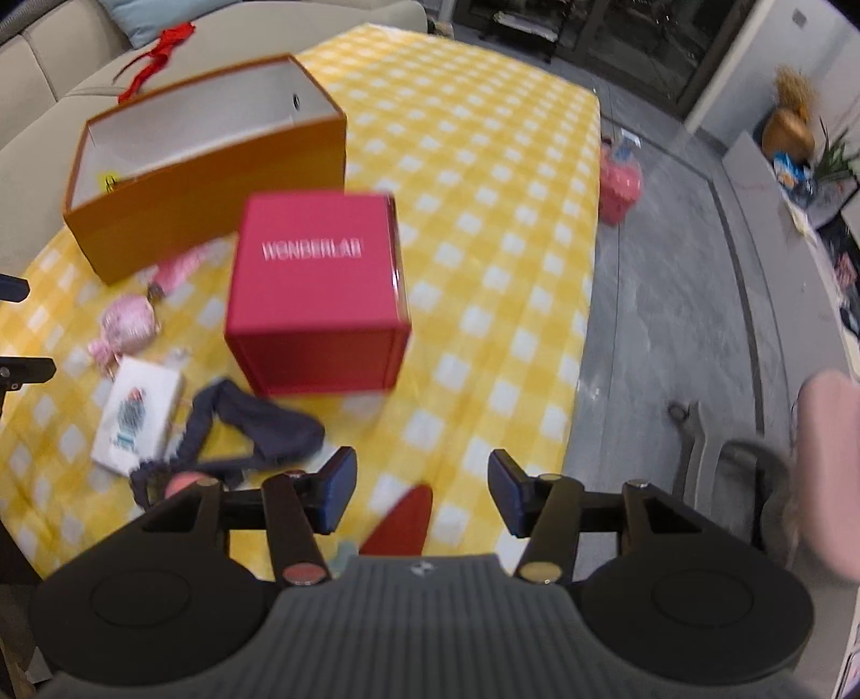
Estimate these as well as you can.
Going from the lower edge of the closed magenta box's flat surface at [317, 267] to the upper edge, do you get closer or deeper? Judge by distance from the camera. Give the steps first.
Normal (right, down, forward): (0.18, -0.44, -0.88)
Result: Deeper

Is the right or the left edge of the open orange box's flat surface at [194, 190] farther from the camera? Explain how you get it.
Normal (right, down, forward): (0.48, 0.81, -0.33)
Result: The right edge

